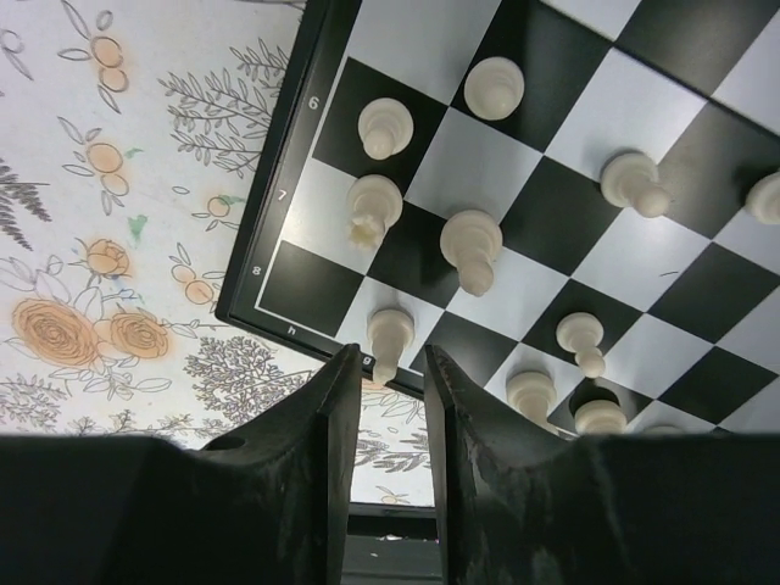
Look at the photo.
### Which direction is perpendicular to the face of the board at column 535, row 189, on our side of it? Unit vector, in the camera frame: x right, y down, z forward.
[-0.10, 0.53, -0.84]

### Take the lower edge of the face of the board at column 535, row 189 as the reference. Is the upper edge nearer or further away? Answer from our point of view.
Nearer.

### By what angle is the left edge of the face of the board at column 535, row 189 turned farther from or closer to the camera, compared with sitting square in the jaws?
5 degrees farther.

